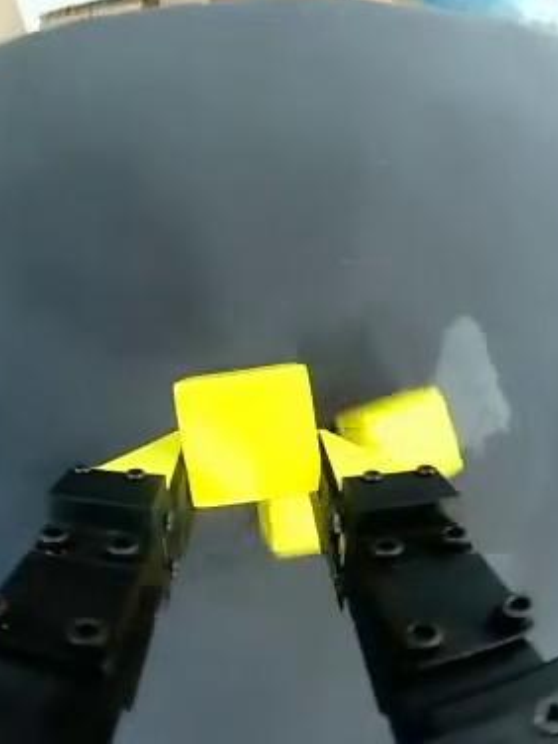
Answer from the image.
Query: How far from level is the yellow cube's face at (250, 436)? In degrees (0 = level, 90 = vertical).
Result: 5°.
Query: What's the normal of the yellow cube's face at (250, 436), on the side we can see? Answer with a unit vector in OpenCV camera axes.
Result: [0.12, -0.05, -0.99]
